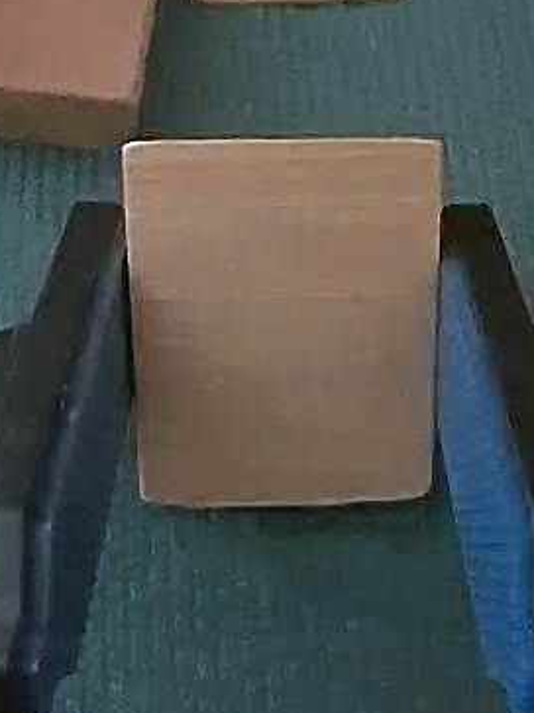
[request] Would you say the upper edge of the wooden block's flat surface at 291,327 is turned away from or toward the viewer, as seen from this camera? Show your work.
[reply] Normal (right, down, forward): [0.01, 0.45, -0.89]
Result: toward
